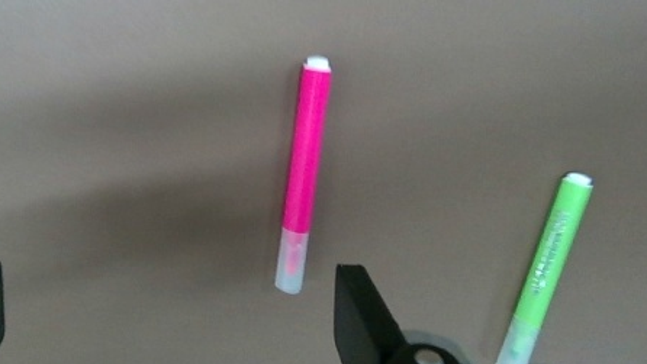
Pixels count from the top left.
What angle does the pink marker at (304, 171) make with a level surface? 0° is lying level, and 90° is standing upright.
3°.
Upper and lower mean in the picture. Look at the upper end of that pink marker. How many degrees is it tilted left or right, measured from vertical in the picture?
7° right.
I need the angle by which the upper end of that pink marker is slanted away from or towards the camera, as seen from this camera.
20° towards the camera.
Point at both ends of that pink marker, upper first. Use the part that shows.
(318, 56) and (288, 293)
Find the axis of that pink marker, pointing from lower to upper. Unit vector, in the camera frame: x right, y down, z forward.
x=0.14, y=-0.93, z=-0.34
